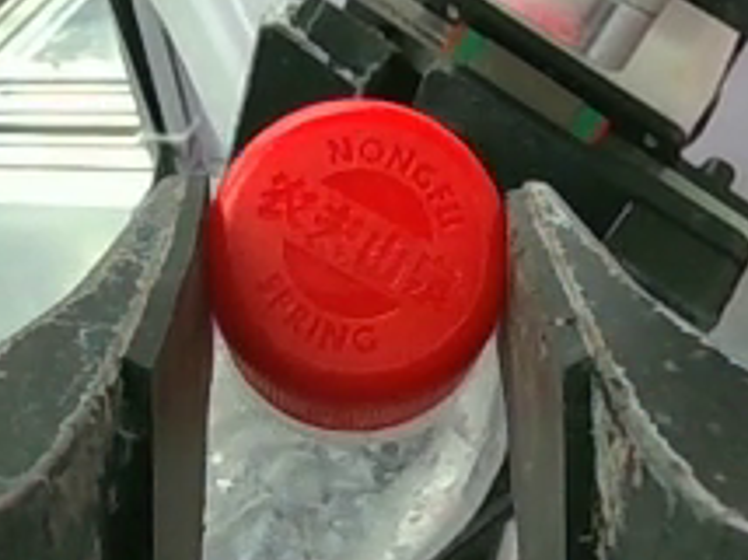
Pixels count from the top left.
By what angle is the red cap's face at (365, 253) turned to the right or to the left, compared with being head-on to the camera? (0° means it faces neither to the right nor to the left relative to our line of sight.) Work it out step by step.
Normal (right, down, forward): (0.07, -0.19, -0.98)
Result: right by 4°
